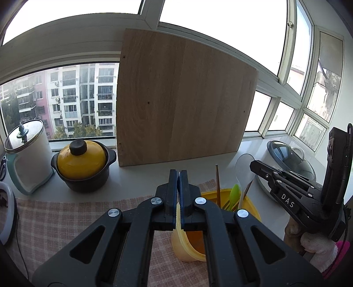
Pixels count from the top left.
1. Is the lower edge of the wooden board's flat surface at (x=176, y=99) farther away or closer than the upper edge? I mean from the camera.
farther away
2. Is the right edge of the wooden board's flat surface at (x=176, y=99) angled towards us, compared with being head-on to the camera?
no
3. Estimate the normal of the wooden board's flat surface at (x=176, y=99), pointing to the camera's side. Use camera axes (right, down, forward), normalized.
[0.40, 0.46, -0.79]
